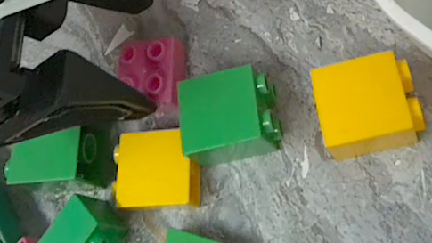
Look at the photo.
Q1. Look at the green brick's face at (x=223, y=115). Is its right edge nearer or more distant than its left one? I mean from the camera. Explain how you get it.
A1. Normal (right, down, forward): (-0.35, -0.20, -0.92)
Result: Nearer.

